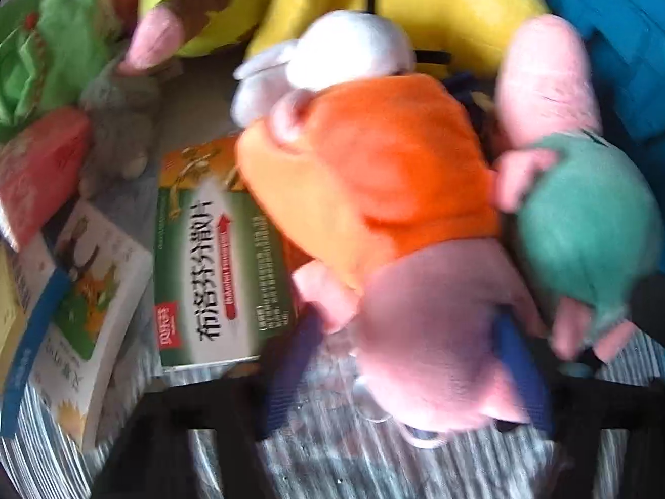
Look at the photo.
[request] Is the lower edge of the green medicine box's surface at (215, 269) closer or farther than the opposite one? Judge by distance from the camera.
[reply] Closer.
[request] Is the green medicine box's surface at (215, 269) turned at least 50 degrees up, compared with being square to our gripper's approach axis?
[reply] No.
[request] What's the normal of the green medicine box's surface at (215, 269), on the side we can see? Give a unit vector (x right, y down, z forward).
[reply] x=-0.03, y=-0.34, z=-0.94
